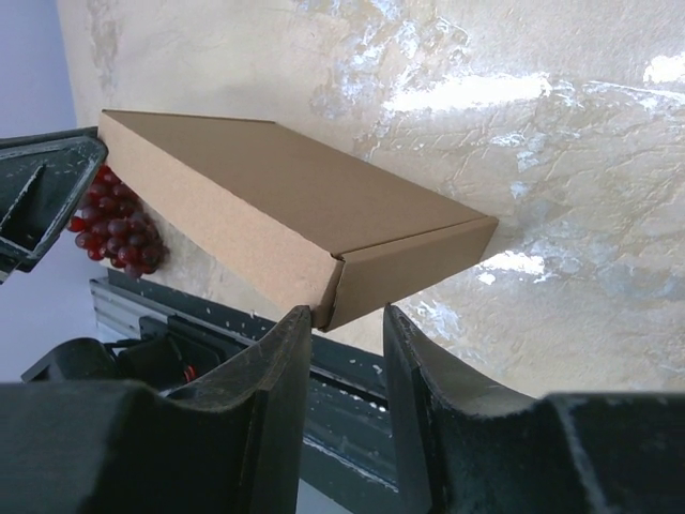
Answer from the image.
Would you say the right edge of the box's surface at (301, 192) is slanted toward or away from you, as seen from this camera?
away
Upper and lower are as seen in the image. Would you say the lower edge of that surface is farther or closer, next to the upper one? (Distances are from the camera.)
closer
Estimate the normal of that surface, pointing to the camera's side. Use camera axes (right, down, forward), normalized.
[0.23, -0.88, -0.42]
